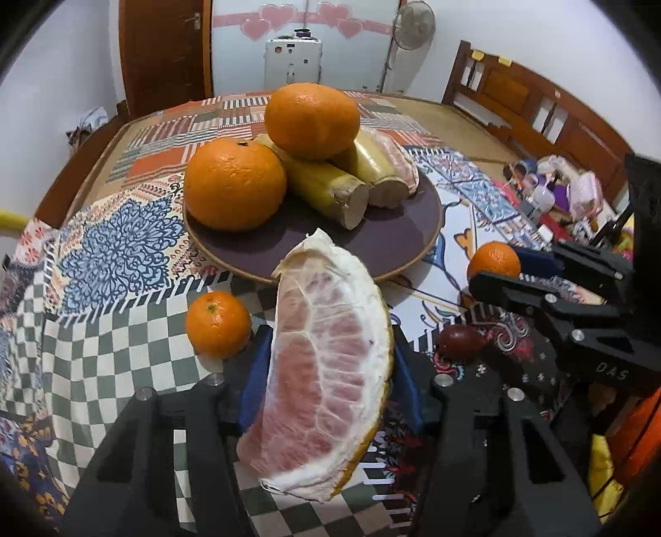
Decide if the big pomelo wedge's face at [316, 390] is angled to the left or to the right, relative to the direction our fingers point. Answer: Left
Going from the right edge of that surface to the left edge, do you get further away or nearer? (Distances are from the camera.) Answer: Further away
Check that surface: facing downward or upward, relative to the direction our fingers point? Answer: Up
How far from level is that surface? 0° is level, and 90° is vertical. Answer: 27 degrees
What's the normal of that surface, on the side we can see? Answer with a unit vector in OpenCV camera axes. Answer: x=-0.33, y=-0.41, z=-0.85
